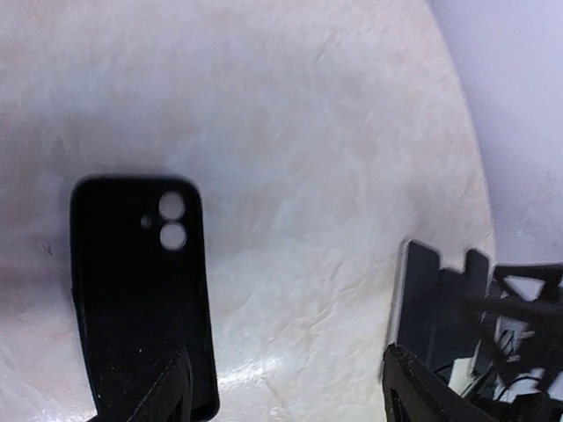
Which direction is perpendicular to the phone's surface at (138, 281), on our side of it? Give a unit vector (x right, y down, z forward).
x=0.51, y=-0.13, z=-0.85
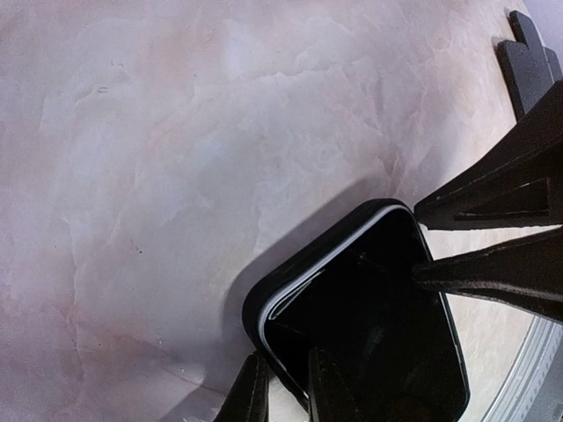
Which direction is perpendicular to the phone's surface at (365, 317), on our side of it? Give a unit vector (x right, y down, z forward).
x=0.41, y=0.00, z=-0.91
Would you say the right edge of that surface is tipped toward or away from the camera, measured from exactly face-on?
away from the camera
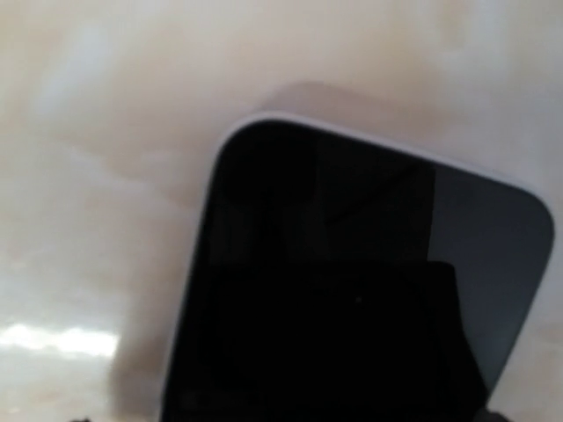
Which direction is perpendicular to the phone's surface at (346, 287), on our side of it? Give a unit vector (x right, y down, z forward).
x=-0.01, y=0.09, z=-1.00
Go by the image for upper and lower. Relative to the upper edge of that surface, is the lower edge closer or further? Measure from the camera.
further
